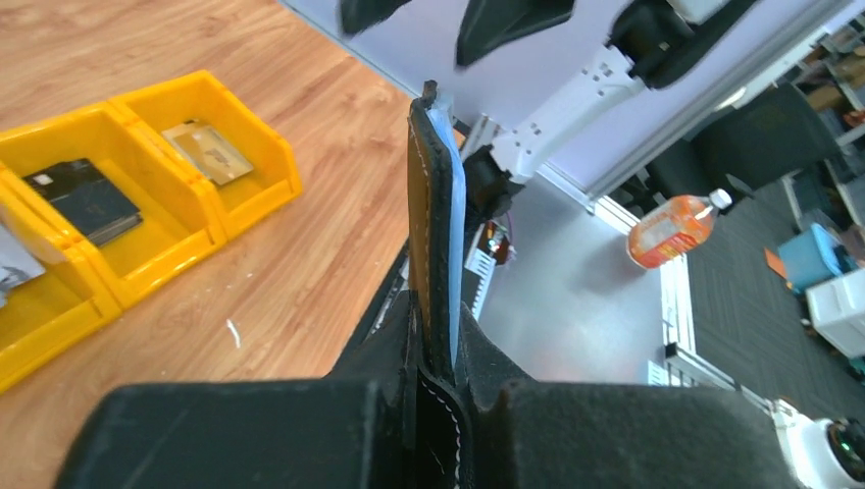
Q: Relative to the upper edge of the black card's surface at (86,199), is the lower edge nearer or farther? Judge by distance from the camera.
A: Nearer
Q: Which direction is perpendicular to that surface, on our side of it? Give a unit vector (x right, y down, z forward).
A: (0.48, -0.51, -0.71)
